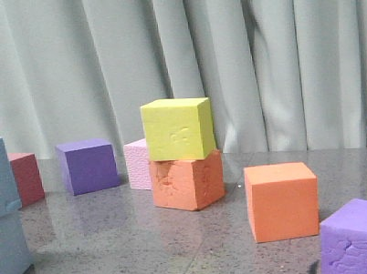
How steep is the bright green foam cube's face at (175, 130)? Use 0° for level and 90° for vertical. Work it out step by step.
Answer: Normal (right, down, forward): (-0.27, 0.24, -0.93)
Up: (-0.12, -0.98, -0.18)
Result: 88 deg.
